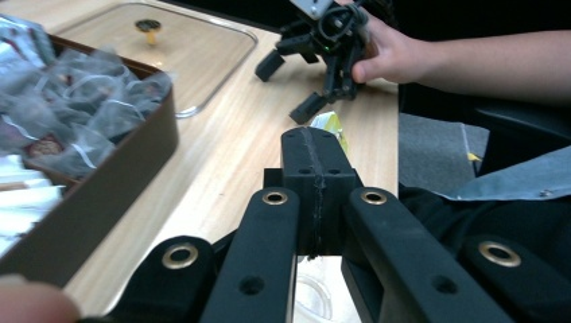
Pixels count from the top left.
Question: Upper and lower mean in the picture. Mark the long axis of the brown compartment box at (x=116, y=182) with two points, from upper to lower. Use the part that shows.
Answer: (x=186, y=103) and (x=24, y=284)

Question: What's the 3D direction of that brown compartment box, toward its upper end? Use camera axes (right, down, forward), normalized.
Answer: (0.30, -0.70, 0.65)

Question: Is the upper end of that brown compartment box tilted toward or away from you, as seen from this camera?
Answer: away

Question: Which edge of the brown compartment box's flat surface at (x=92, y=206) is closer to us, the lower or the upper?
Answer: upper

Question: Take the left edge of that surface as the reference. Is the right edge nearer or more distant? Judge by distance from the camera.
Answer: more distant

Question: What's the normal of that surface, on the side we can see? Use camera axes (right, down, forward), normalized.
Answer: (0.94, 0.32, -0.09)

